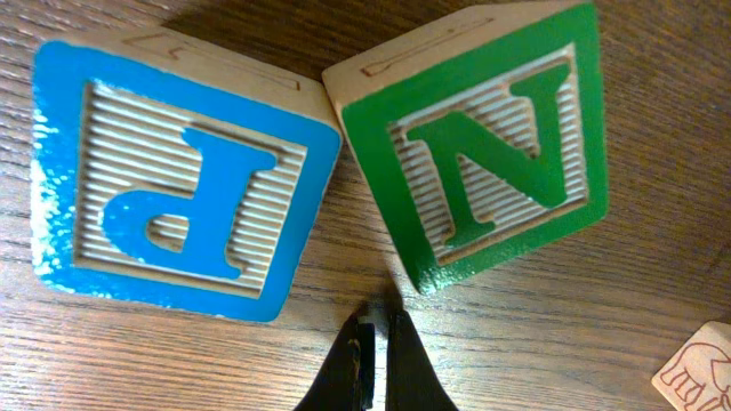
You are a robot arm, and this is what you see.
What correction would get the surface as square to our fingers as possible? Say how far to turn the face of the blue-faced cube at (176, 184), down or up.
Turn it up by 1 degree
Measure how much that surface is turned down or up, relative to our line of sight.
Down by 25 degrees
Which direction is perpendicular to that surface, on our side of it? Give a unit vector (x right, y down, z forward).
(0.18, 0.45, -0.87)
